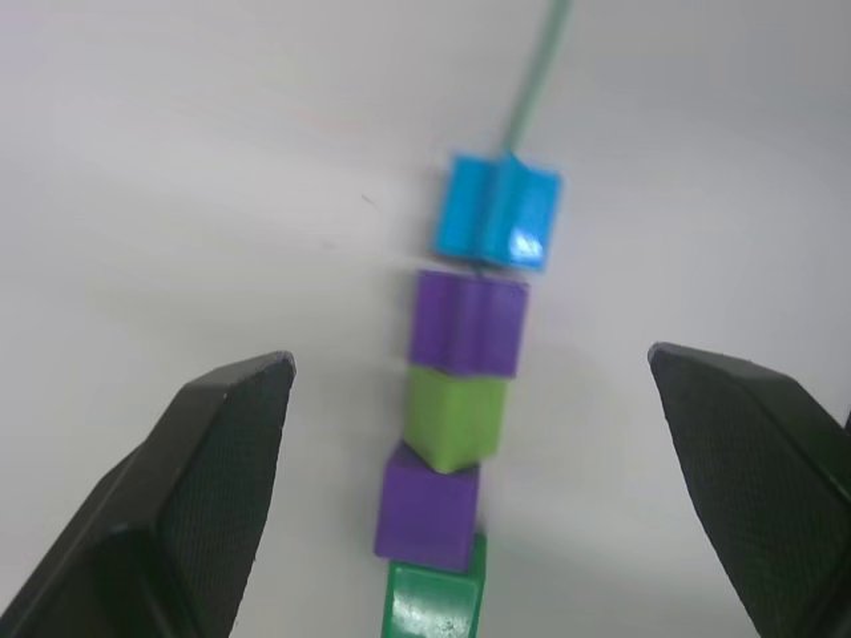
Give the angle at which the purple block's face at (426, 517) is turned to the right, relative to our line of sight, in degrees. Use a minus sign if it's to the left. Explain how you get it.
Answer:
Normal (right, down, forward): [-0.10, 0.05, -0.99]
Result: -6
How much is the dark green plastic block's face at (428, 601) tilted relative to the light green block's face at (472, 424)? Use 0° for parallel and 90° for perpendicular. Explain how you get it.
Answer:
Normal (right, down, forward): [-0.13, 0.07, -0.99]
Other normal: [0.57, 0.22, -0.79]
Result: 44 degrees
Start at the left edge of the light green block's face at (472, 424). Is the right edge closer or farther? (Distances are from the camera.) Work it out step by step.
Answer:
Normal (right, down, forward): [0.57, 0.22, -0.79]
Result: farther
